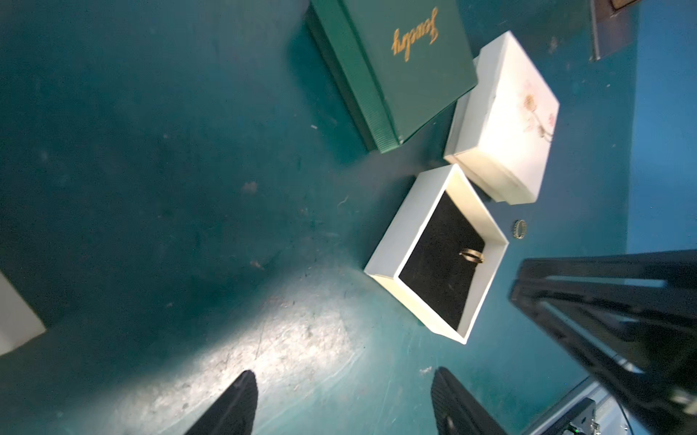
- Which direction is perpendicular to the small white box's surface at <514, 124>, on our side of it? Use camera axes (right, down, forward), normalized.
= x=0.47, y=0.01, z=-0.88
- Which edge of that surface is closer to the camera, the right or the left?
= left
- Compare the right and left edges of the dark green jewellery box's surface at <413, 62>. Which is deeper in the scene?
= right
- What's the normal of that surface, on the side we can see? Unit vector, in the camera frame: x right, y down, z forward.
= x=0.49, y=0.01, z=-0.87
